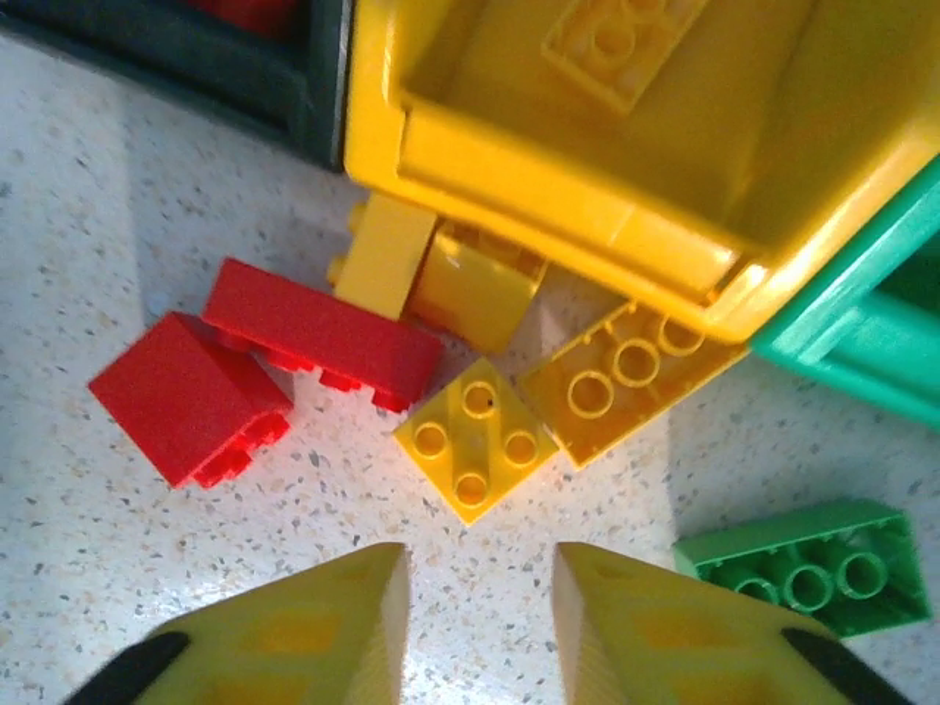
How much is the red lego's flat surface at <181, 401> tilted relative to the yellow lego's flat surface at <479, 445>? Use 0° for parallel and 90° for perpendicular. 5°
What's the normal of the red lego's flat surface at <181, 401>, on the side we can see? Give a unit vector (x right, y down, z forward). [0.00, -0.05, -1.00]
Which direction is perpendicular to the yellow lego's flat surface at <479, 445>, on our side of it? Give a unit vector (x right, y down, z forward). [0.00, -0.14, -0.99]
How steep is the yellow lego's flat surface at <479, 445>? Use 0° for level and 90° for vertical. 6°
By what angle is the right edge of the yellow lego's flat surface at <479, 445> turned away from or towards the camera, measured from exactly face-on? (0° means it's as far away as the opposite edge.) away from the camera by 1°
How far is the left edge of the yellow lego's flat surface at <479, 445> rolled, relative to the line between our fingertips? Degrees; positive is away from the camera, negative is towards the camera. -1
